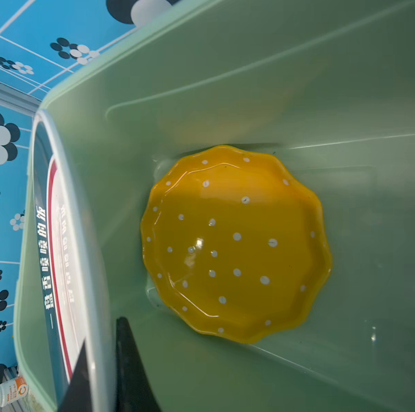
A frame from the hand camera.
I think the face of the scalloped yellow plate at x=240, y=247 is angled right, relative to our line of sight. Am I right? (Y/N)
N
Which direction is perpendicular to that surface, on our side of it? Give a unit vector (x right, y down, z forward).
(-0.38, -0.05, -0.92)
